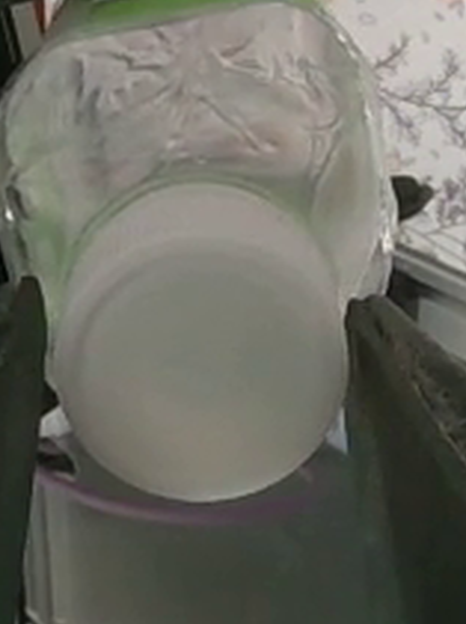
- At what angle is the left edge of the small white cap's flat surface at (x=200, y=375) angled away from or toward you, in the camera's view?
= away from me by 2 degrees
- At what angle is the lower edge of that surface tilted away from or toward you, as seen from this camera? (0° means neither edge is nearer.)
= away from me by 23 degrees
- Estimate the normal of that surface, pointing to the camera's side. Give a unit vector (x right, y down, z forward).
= (-0.01, 0.34, -0.94)
